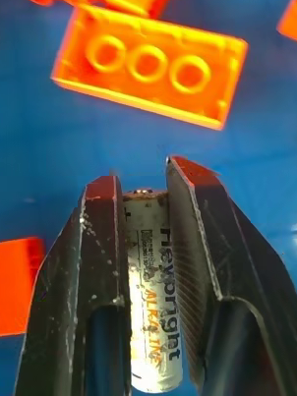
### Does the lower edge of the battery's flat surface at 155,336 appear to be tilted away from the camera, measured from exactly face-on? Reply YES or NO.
YES

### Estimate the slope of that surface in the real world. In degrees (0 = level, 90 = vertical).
14 degrees.

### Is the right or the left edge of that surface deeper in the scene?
Right.

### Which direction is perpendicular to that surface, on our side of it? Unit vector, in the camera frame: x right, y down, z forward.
(0.14, 0.10, -0.99)

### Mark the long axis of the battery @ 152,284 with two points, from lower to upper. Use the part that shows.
161,392 and 144,189

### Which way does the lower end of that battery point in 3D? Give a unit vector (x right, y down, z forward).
(0.08, 1.00, 0.00)

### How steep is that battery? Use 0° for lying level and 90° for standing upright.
3 degrees.

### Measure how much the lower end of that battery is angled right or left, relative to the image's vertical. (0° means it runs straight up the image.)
Right by 5 degrees.

